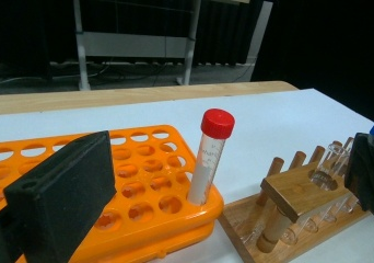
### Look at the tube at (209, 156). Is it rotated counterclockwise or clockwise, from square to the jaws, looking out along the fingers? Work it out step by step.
Ends: lower (195, 205); upper (222, 109)
Axis, upper to lower (right, down, forward): x=-0.17, y=0.84, z=0.52
Fingers: x=0.08, y=-0.32, z=0.95
Result: Clockwise.

